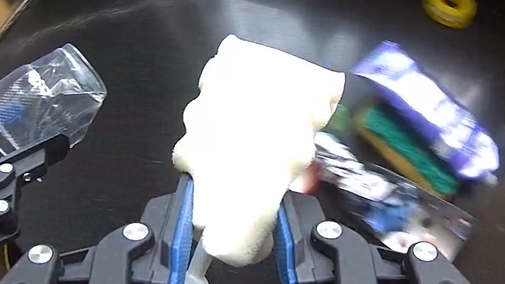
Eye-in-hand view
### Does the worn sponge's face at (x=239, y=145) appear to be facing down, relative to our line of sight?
No

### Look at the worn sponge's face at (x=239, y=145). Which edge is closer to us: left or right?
The right edge

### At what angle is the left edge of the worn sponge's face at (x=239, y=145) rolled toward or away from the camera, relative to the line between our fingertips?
Away from the camera by 15 degrees

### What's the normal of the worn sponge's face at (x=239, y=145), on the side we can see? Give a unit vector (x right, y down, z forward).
[-0.20, -0.40, -0.89]

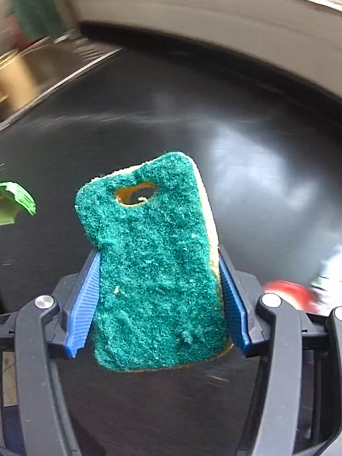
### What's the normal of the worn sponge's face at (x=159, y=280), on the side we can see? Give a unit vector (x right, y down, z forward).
[-0.13, -0.26, -0.96]

